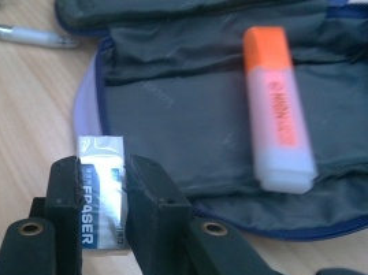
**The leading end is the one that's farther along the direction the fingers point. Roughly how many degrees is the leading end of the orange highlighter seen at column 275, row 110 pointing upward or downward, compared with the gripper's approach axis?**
43° upward.

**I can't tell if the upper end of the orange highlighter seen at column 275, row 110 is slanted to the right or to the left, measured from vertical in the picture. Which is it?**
To the left.

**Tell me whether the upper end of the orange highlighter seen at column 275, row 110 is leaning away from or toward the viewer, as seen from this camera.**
Away from the viewer.

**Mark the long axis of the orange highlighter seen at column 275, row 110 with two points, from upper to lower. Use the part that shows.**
column 261, row 24 and column 288, row 194

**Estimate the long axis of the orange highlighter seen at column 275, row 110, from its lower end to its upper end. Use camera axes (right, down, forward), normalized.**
[0.01, -0.81, 0.59]

